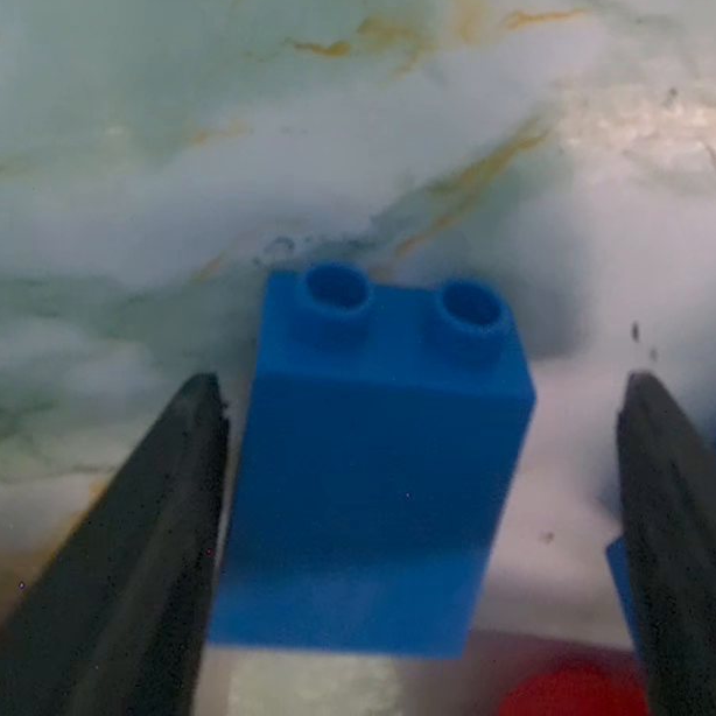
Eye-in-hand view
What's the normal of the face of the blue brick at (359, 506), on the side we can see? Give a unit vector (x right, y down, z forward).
x=0.03, y=0.66, z=-0.75
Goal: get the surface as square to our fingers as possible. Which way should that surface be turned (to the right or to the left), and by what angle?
Turn it 5 degrees left
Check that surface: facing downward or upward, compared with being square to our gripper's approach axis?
Up
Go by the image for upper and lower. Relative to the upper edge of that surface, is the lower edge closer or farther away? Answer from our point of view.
Farther away
